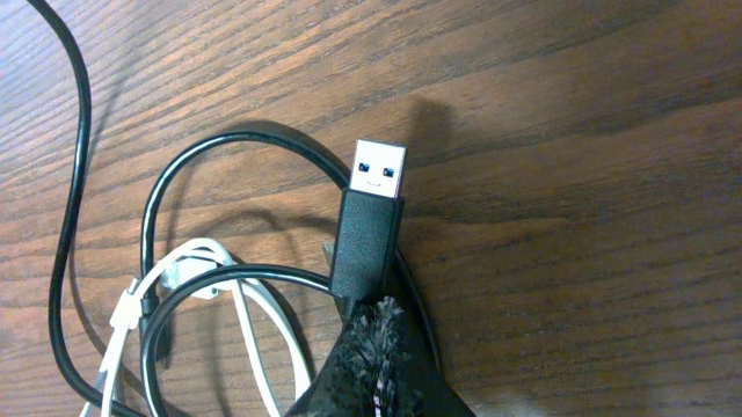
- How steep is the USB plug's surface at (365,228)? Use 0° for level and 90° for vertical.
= 15 degrees
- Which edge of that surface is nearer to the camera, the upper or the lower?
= upper
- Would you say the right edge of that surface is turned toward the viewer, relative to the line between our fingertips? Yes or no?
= yes
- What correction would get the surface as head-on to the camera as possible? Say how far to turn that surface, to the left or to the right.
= turn it 13 degrees right
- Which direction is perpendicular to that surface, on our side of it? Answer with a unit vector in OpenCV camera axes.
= [-0.22, 0.09, -0.97]
